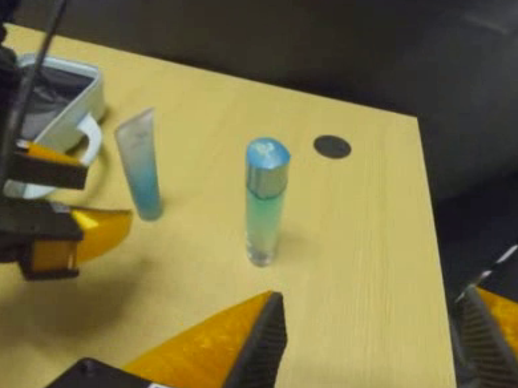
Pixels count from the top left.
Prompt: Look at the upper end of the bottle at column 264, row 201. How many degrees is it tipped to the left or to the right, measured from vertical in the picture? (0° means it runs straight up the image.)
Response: to the right by 4 degrees

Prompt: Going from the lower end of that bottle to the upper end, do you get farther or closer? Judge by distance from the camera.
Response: closer

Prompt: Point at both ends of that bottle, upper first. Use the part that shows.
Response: column 270, row 137 and column 260, row 265

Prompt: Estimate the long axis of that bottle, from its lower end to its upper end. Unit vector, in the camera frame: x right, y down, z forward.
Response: (0.04, -0.69, -0.73)

